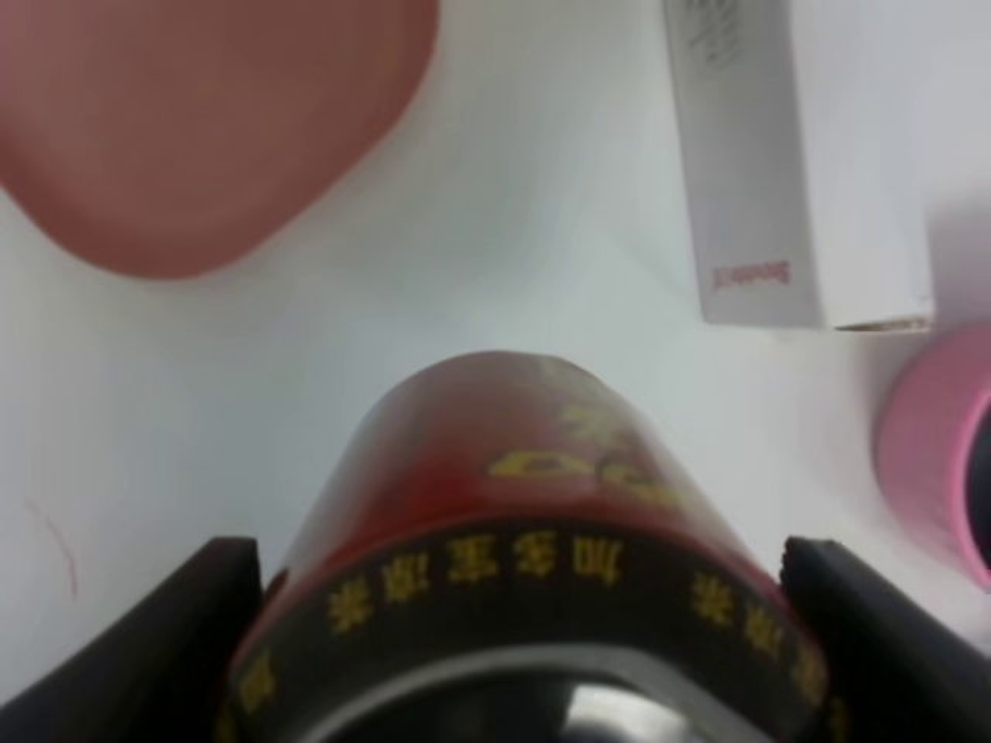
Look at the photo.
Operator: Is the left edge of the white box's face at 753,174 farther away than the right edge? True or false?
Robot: true
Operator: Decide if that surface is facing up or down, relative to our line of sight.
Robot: down
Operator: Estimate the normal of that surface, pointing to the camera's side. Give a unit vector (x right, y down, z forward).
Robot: (-0.97, 0.17, -0.15)
